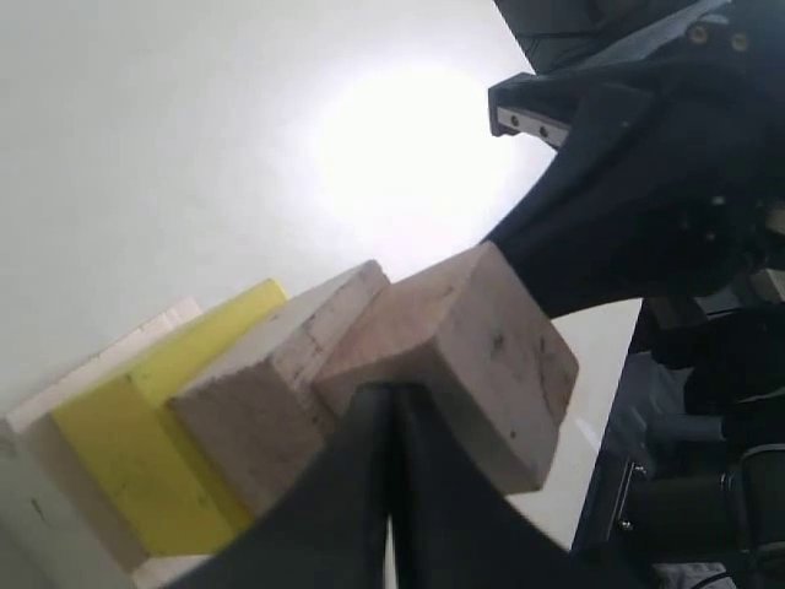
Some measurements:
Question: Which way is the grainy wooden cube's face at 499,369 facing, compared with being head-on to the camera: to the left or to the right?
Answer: to the right

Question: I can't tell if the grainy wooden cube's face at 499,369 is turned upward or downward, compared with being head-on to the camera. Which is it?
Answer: upward

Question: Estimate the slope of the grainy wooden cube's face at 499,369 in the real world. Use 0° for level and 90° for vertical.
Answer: 2°

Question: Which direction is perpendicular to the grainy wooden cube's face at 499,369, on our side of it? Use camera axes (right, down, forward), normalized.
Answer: [0.69, -0.36, -0.63]

